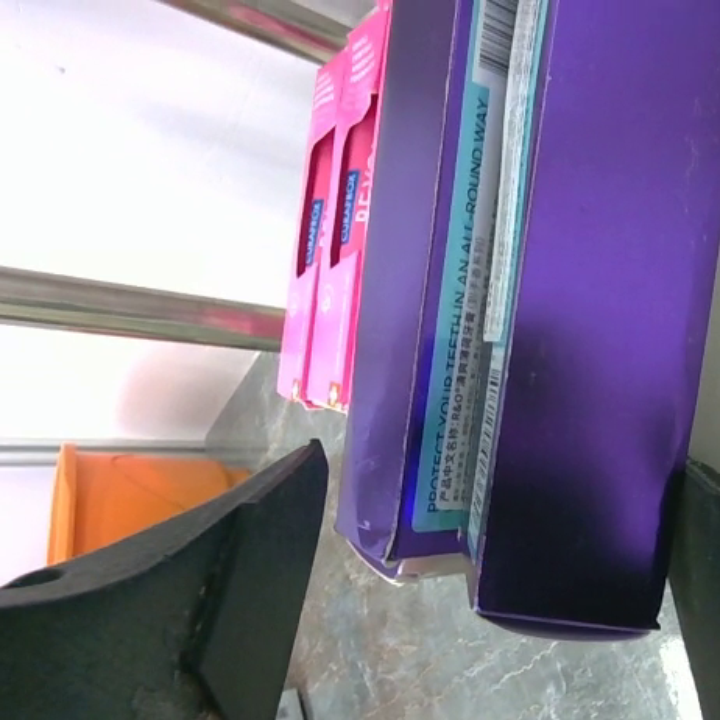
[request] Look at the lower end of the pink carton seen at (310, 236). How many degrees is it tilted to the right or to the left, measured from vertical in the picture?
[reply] left by 7°
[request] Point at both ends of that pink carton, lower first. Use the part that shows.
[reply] (289, 404) and (335, 53)
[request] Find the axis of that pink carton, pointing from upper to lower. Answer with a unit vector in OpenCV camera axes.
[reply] x=-0.13, y=0.99, z=0.07
